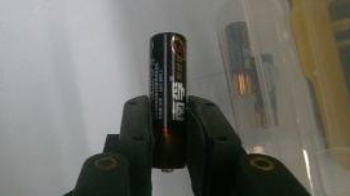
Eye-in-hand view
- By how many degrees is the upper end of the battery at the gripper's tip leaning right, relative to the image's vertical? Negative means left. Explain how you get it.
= Ends: upper column 168, row 32; lower column 168, row 170
Result: 0
